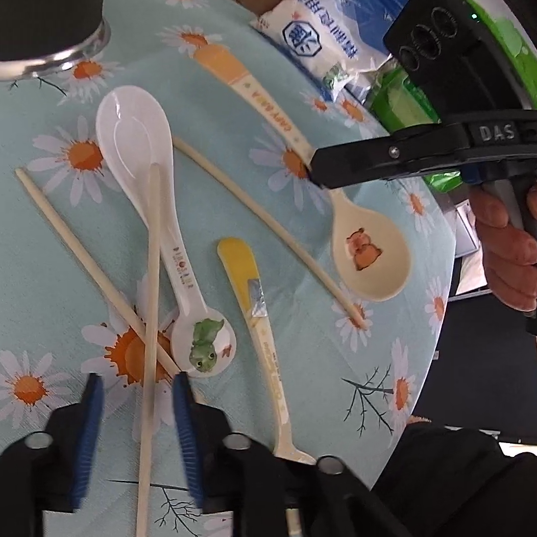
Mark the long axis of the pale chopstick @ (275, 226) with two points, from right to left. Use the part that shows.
(364, 327) and (172, 138)
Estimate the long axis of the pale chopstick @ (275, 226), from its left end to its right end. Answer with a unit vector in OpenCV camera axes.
[0.70, 0.67, 0.24]
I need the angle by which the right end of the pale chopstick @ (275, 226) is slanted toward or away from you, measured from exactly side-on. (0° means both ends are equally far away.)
11 deg away from me.
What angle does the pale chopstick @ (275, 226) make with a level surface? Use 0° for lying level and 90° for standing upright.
0 deg.
